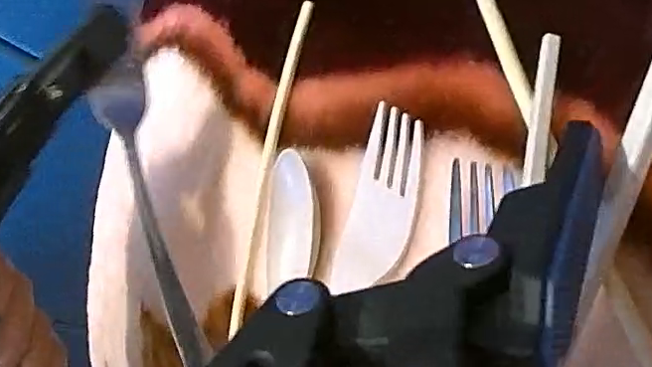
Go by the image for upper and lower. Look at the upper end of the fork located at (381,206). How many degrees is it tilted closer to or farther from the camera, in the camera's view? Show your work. Ends: upper (411,112); lower (355,300)
Axis, lower to upper (right, down, forward): [0.32, -0.92, -0.22]
Result: 13 deg closer to the camera
